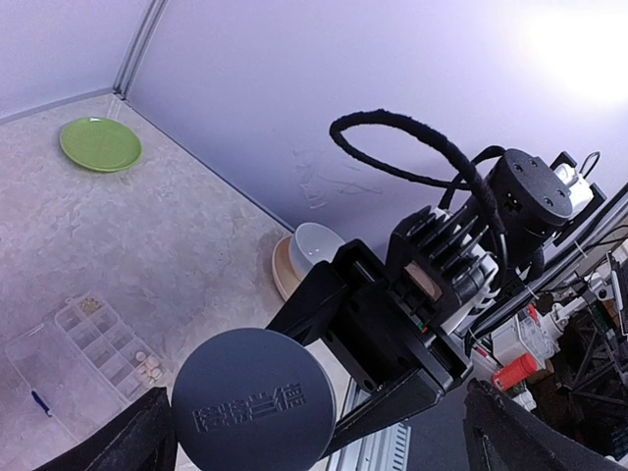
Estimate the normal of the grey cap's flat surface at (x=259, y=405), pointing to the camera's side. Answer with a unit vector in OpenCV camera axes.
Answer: (0.00, -0.48, -0.88)
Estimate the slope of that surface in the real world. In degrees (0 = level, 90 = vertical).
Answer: 39°
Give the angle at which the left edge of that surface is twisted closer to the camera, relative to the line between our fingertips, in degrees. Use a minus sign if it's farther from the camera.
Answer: 1
